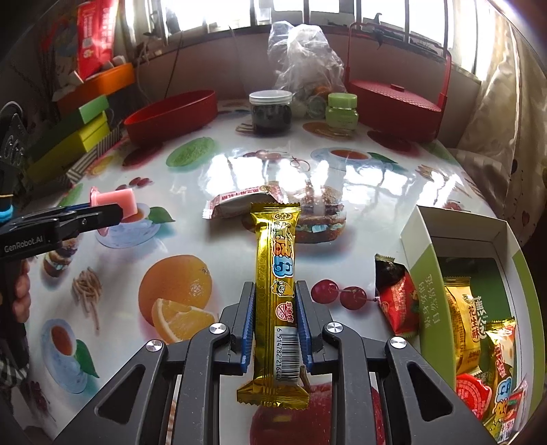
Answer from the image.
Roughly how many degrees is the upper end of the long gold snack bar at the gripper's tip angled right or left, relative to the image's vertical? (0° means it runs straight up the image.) 1° right
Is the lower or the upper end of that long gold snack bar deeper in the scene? Upper
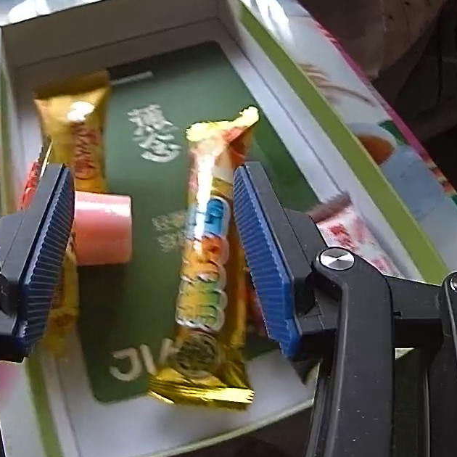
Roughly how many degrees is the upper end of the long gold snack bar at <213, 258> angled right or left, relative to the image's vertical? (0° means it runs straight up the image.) 2° right
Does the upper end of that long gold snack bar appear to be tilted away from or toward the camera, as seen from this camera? Away
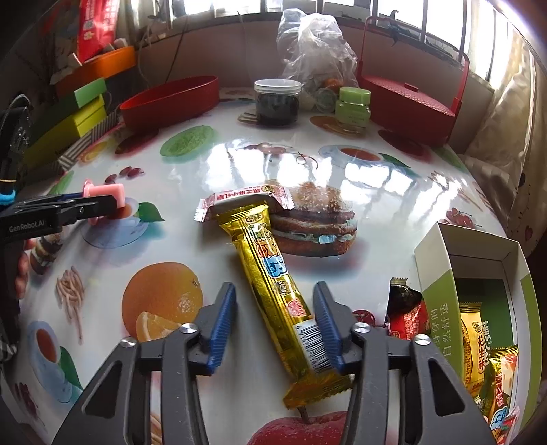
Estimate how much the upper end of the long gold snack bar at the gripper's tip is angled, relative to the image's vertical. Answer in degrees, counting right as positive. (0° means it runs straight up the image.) -24
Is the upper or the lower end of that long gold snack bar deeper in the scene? Upper
